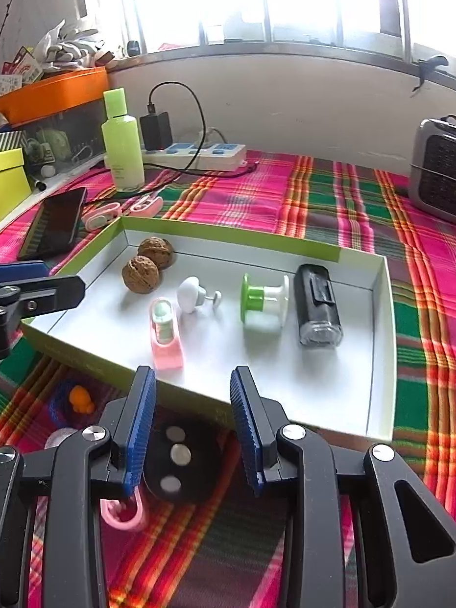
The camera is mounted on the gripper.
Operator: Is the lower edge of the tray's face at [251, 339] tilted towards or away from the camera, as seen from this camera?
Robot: Towards
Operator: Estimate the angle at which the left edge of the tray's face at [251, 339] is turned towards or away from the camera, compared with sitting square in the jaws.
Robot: 7° away
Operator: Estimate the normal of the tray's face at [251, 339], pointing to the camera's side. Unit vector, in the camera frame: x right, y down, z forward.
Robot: [-0.03, -0.70, -0.72]
